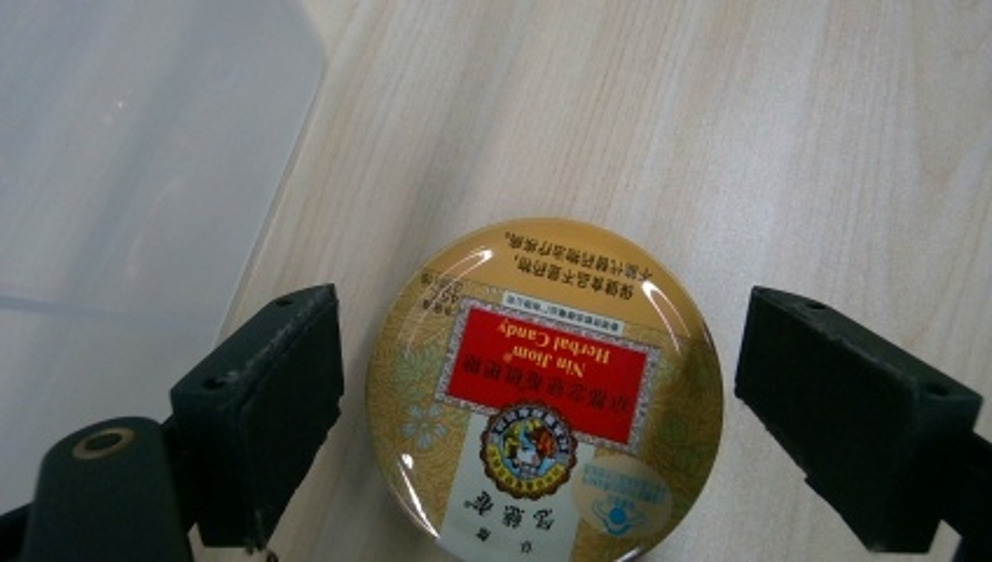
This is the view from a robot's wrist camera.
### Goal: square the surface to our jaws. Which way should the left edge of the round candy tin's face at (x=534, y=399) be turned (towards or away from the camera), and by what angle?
turn it towards the camera by 1 deg

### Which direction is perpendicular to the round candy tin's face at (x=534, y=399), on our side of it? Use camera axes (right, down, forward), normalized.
[-0.02, -0.16, -0.99]

